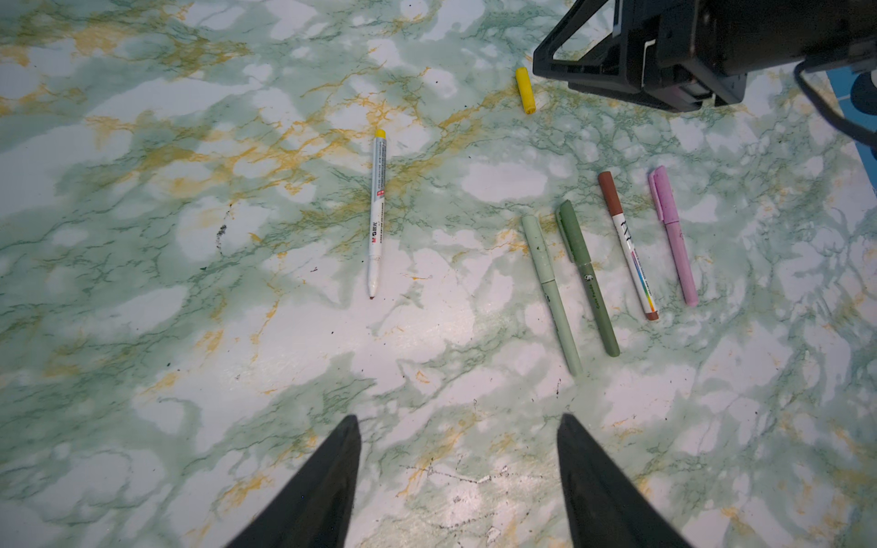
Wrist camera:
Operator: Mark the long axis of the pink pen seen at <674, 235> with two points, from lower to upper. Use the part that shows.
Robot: <694, 306> and <655, 167>
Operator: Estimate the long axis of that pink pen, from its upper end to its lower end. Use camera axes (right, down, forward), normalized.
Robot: x=0.19, y=0.98, z=-0.09
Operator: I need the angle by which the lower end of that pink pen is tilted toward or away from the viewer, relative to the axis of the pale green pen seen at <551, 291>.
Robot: toward by 6°
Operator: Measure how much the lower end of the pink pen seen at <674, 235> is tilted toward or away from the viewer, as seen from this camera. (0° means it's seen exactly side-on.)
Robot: toward by 2°
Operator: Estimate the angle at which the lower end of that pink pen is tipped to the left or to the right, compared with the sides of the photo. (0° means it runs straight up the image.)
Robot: right by 16°
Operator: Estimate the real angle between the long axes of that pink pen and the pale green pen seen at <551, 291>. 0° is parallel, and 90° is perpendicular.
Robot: 7°
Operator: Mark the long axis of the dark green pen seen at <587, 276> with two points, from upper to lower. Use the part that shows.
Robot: <561, 202> and <616, 356>
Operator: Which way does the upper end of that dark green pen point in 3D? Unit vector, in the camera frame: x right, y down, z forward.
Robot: x=-0.32, y=-0.95, z=0.05
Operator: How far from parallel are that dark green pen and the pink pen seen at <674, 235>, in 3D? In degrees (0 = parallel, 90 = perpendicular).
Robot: 8°
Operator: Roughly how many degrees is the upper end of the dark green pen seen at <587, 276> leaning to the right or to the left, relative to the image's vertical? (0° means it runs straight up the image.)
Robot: left by 20°
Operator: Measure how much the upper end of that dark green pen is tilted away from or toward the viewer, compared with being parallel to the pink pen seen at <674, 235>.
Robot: toward by 5°
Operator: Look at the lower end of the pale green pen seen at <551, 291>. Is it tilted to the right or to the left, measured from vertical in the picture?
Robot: right
